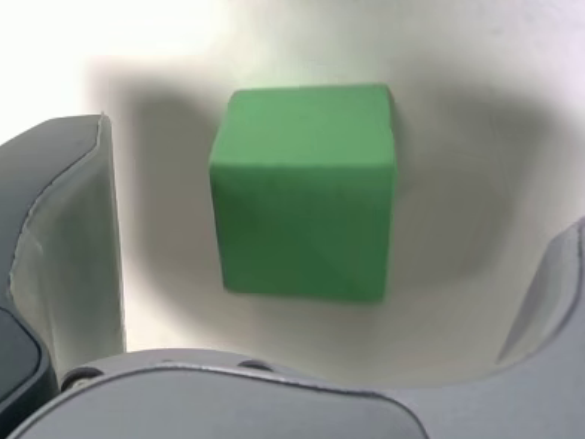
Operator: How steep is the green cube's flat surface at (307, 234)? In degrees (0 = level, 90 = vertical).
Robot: 4 deg
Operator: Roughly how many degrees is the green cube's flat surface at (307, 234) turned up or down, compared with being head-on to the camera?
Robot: down by 35 deg
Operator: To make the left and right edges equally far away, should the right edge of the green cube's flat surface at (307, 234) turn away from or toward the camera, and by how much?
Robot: turn it away from the camera by 1 deg
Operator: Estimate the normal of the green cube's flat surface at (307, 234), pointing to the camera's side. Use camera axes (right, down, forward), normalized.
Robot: (-0.03, 0.55, -0.84)
